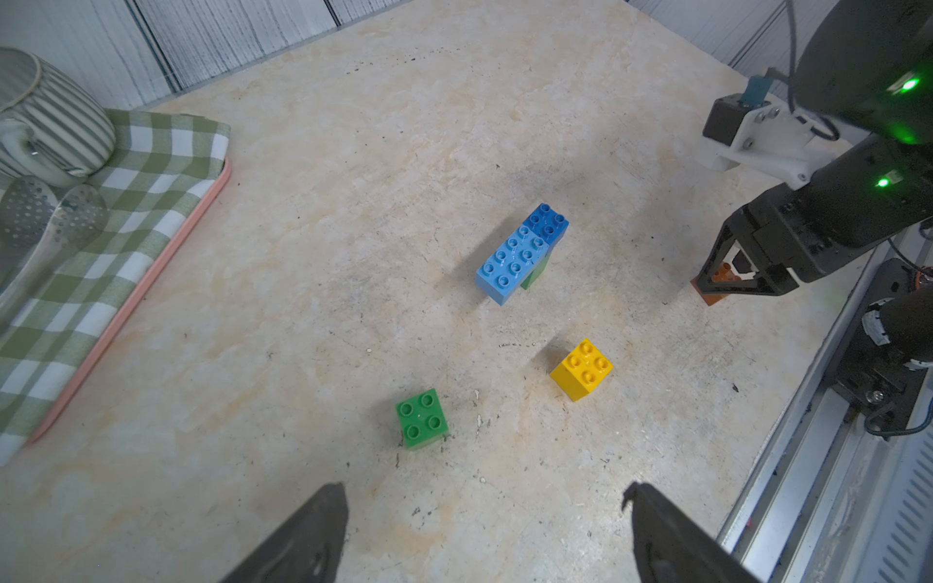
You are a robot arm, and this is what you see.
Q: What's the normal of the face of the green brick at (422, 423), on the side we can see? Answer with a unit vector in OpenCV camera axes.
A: (0.03, -0.42, -0.91)
